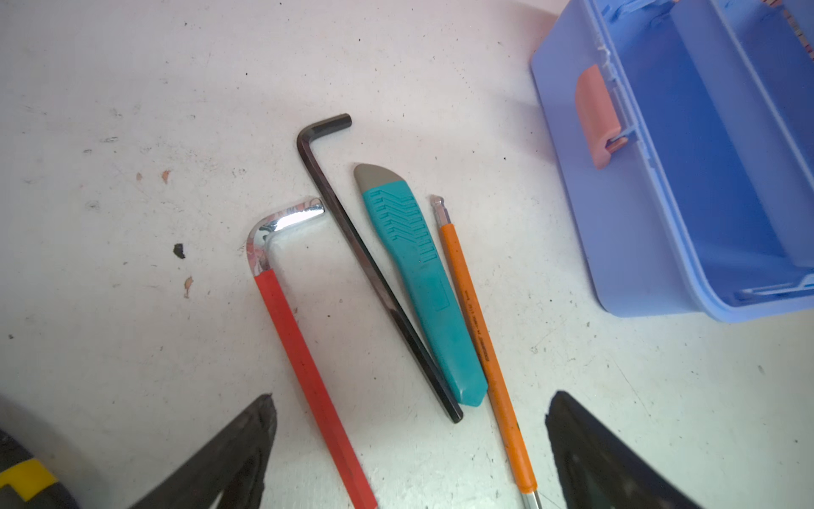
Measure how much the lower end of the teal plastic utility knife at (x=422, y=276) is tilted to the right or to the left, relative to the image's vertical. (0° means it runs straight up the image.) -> 23° right
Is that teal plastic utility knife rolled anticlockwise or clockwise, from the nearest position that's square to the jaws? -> Anticlockwise
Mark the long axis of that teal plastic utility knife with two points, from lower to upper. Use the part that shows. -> (x=478, y=405) and (x=371, y=158)
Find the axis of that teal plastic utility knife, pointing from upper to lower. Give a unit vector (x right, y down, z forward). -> (0.42, 0.90, -0.12)
